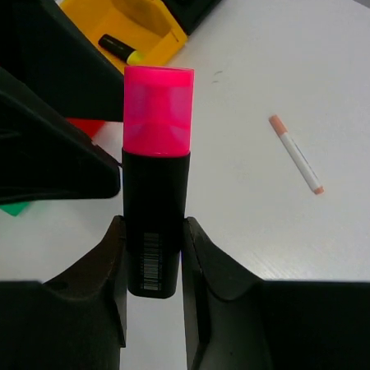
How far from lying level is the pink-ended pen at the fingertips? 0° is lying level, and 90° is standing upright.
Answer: 36°
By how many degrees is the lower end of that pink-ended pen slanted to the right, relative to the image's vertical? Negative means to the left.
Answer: -2
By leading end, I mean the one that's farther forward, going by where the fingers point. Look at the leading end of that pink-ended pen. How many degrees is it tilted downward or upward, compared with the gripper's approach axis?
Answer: 62° up
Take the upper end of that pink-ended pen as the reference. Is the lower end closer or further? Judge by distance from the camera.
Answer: Further
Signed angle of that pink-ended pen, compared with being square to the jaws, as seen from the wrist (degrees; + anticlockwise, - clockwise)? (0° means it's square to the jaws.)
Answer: -2
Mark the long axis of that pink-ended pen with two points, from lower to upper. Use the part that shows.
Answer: (152, 297) and (159, 66)
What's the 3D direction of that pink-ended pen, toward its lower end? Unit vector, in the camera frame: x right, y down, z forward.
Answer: x=-0.06, y=0.92, z=0.38
